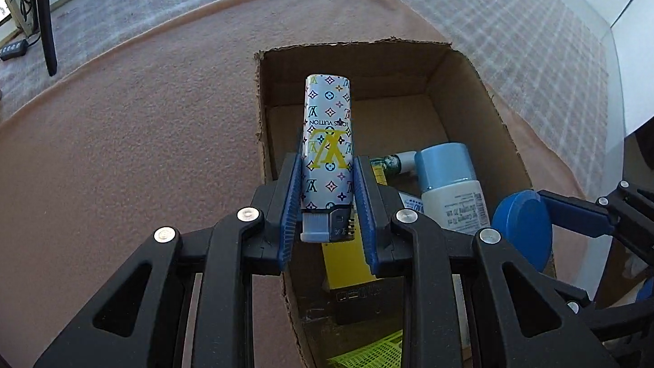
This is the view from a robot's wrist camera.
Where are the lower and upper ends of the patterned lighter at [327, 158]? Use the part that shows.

[326, 242] and [328, 74]

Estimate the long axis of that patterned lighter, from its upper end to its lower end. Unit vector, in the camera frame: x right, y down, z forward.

x=-0.01, y=0.98, z=-0.19

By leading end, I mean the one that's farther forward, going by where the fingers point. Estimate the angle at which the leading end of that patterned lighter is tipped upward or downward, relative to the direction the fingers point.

44° up

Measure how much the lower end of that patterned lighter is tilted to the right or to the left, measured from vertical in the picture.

0°

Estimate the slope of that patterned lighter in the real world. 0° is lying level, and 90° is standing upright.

6°

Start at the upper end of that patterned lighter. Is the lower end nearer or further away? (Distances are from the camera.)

nearer

